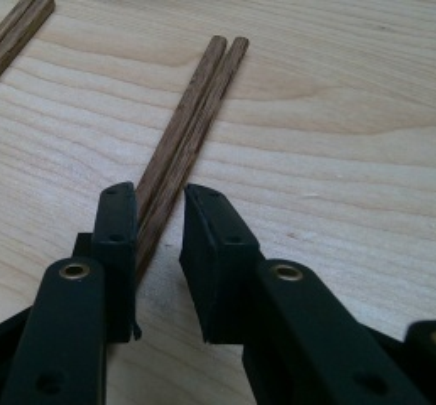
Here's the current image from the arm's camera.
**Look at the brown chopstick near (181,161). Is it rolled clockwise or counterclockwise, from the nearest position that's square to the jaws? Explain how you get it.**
Ends: upper (241,36); lower (126,273)
Axis, lower to upper (right, down, forward): [0.32, -0.81, 0.48]
Fingers: [-0.23, -0.31, 0.92]
Result: Clockwise.

